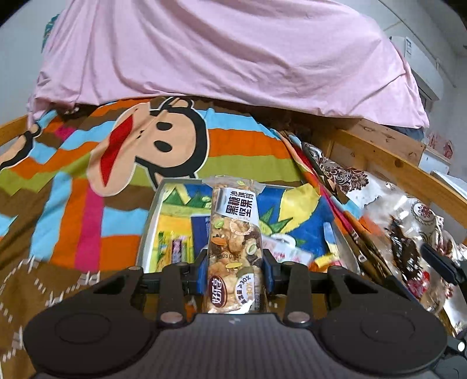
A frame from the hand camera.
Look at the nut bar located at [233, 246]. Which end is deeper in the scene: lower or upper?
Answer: Upper.
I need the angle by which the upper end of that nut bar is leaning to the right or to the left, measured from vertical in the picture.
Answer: 1 degree left.
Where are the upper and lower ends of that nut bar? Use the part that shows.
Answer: [233, 177] and [234, 314]
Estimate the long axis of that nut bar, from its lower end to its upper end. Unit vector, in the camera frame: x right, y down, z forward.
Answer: x=-0.01, y=-0.67, z=0.74
